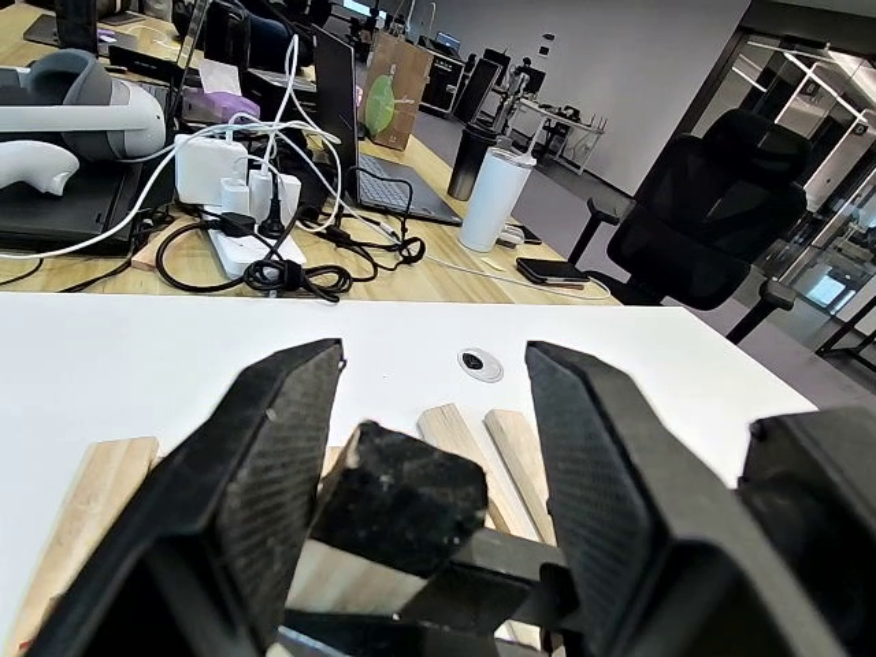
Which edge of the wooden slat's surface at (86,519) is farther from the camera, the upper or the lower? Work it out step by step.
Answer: Normal (right, down, forward): x=0.33, y=-0.78, z=-0.53
Result: upper
